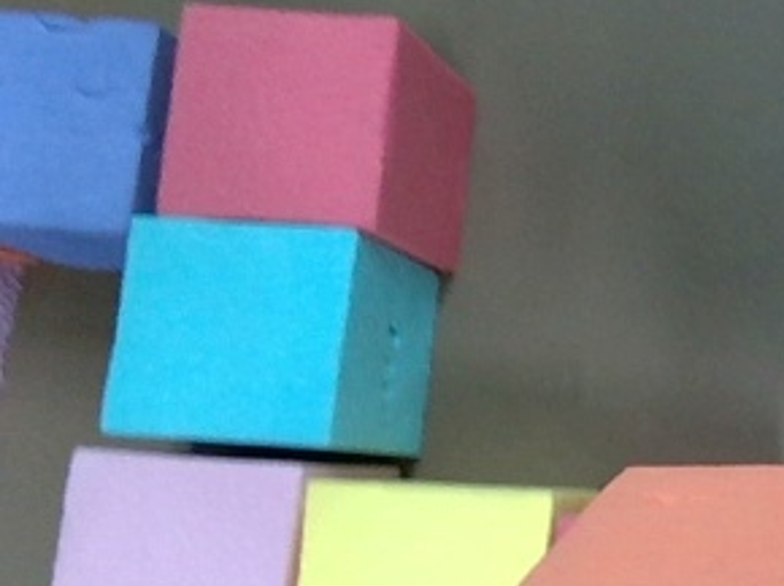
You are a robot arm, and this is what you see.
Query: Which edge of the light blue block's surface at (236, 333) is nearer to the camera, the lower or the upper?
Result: lower
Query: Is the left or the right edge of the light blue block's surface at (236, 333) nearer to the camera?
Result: right
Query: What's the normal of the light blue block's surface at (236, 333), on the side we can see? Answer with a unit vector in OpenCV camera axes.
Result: [-0.37, -0.22, -0.90]
